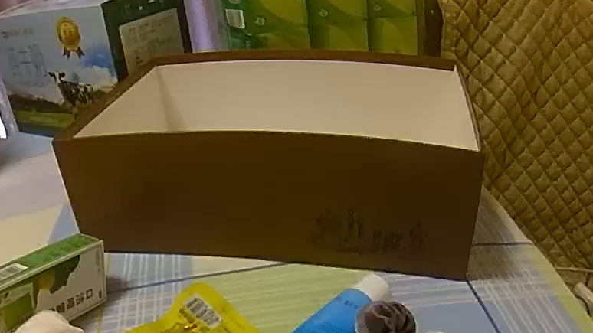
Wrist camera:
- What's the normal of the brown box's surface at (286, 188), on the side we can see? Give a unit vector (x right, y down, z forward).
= (-0.17, 0.45, -0.87)
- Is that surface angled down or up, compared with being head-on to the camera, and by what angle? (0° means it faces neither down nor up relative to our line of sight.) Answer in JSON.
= {"direction": "down", "degrees": 30}
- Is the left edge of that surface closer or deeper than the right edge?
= deeper
